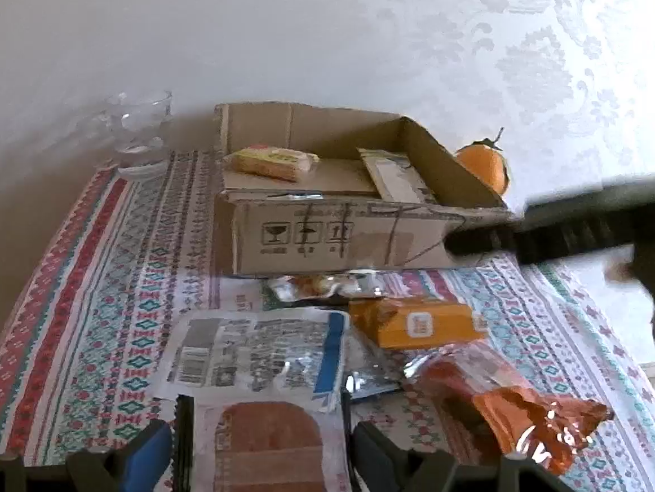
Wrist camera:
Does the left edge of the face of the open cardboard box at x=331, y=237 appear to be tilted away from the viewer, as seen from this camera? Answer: no
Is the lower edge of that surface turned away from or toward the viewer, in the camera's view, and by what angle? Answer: 36° away
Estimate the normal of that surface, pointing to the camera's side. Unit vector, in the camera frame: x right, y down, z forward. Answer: [0.24, 0.59, -0.77]
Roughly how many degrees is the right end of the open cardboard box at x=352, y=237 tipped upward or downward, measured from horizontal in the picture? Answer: 2° up
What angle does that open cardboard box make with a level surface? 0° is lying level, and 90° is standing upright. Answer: 3°
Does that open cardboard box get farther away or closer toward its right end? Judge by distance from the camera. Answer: farther away
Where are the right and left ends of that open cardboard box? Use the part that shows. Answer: x=473, y=236 and x=230, y=244
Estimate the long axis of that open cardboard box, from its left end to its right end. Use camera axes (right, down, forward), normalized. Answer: [0.96, -0.05, 0.26]
